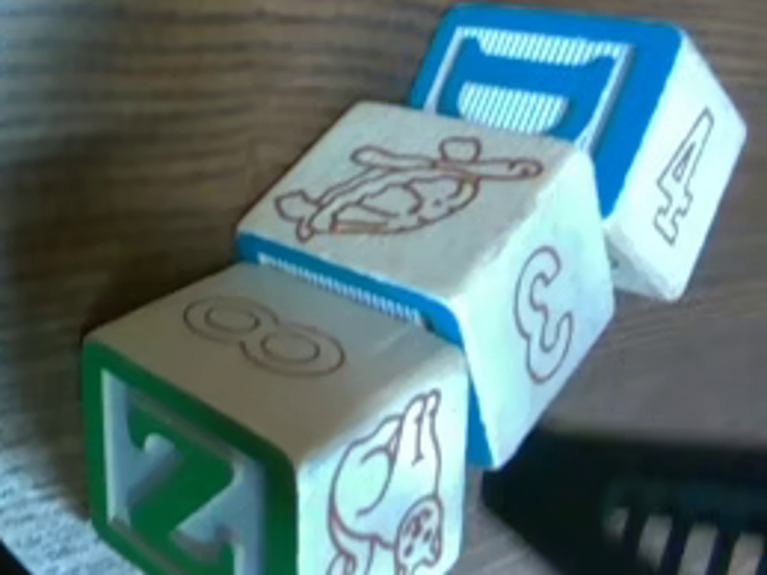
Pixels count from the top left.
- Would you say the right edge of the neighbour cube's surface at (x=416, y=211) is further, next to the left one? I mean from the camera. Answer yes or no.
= No
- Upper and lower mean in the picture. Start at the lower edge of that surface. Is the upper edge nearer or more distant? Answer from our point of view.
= More distant
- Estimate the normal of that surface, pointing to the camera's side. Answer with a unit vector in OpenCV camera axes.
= [-0.15, -0.69, -0.71]
